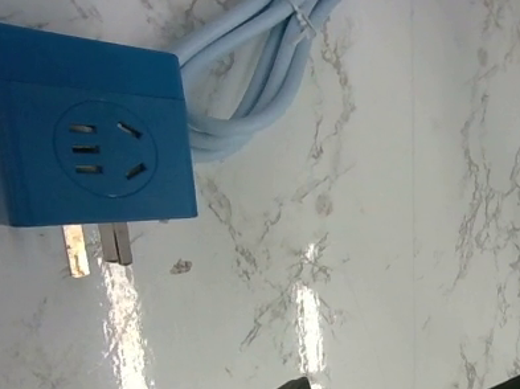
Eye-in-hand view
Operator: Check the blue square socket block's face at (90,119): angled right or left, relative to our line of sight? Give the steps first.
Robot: Normal (right, down, forward): [0.52, -0.04, -0.86]
Result: right
